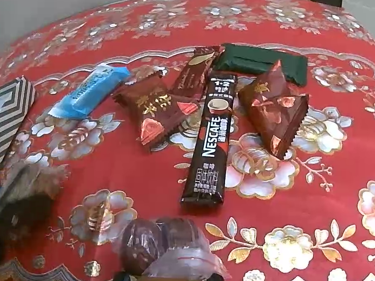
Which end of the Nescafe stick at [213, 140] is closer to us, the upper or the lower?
The lower end.
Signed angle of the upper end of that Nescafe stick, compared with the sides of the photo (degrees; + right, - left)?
9
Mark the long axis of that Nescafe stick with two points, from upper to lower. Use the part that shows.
[223, 71] and [202, 210]
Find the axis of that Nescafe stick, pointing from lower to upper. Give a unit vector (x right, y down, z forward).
x=0.18, y=-0.74, z=0.64
